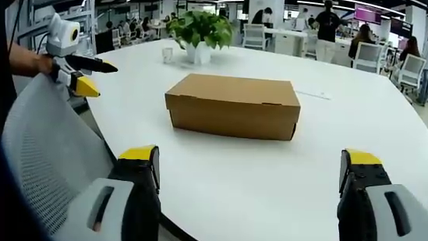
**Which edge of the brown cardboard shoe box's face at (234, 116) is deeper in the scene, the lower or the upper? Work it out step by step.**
Normal (right, down, forward): (-0.26, 0.59, -0.76)
Result: Lower

